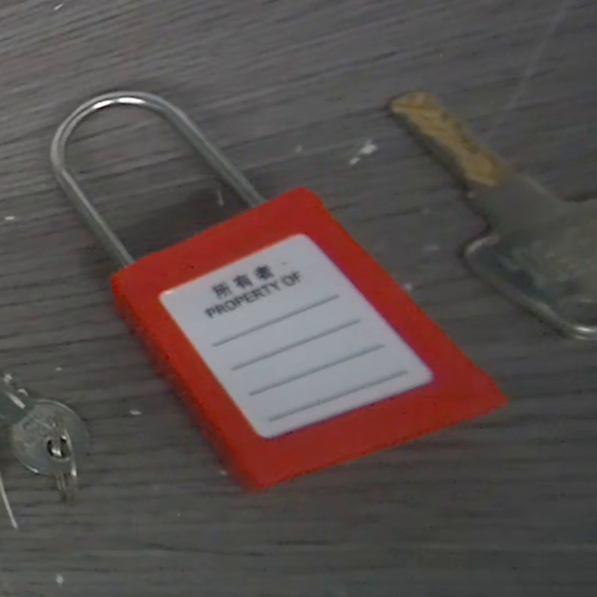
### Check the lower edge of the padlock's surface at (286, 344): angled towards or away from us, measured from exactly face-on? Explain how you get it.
Normal (right, down, forward): x=0.13, y=-0.28, z=-0.95
Result: Towards us.

